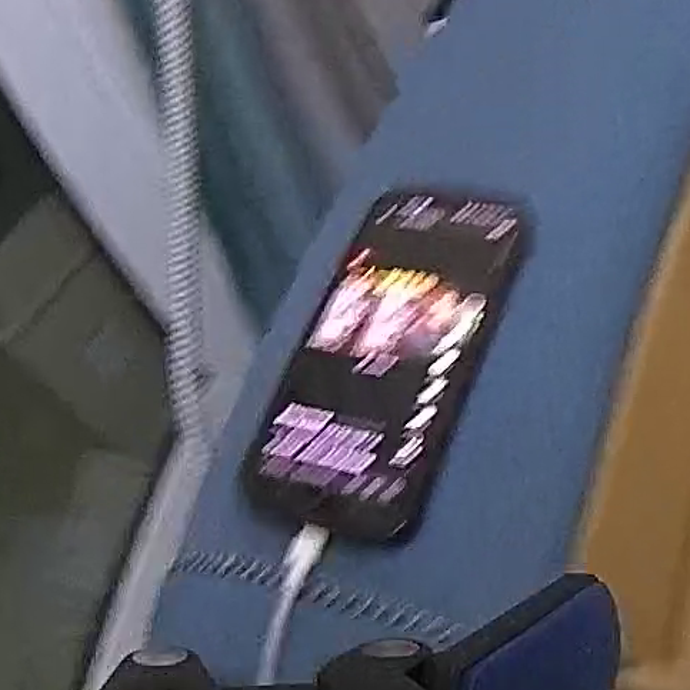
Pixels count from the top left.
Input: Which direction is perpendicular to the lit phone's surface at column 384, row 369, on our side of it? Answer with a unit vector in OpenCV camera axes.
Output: [-0.29, -0.61, -0.74]
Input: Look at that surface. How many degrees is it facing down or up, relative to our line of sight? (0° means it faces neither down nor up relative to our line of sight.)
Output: 38 degrees up
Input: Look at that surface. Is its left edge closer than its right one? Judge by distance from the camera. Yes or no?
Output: no
